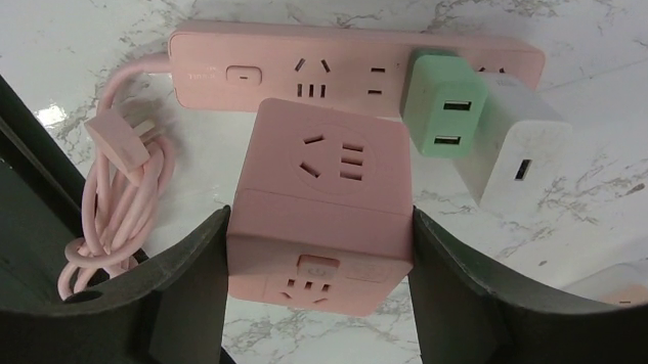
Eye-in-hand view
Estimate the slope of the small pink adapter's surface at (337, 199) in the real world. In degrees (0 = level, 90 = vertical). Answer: 65°
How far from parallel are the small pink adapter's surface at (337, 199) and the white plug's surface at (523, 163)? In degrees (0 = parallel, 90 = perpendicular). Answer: 66°
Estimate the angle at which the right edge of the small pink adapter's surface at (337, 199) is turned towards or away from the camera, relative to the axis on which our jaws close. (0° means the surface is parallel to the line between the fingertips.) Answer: 10° away
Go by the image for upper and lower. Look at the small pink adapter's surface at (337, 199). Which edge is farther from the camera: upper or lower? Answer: upper
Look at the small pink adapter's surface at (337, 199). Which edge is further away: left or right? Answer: right
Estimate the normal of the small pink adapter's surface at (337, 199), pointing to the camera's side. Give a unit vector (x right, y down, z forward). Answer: (0.17, -0.47, -0.87)
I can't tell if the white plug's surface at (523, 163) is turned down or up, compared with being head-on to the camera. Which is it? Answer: down
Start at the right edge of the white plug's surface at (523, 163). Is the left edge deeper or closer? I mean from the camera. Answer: closer
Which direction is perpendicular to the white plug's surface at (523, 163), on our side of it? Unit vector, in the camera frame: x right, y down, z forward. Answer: (0.09, 0.62, -0.78)
